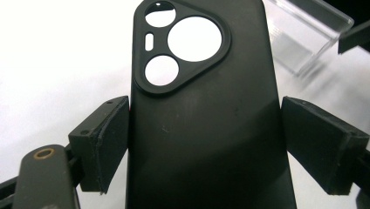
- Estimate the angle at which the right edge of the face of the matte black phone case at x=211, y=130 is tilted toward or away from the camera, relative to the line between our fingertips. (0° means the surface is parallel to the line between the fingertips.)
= 2° toward the camera
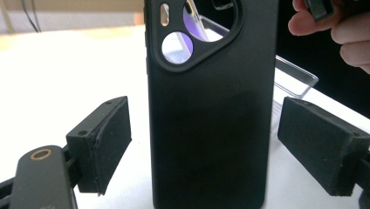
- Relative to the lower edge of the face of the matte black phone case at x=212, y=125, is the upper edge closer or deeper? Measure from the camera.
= Closer
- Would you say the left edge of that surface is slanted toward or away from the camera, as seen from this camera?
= Toward the camera
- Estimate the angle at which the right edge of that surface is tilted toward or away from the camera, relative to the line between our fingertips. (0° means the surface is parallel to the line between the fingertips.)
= 4° away from the camera
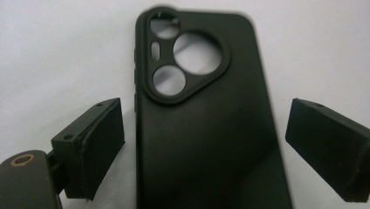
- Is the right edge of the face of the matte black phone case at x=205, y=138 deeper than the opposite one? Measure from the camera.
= Yes
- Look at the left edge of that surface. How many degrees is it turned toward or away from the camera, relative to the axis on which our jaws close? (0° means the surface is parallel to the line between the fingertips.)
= 8° toward the camera
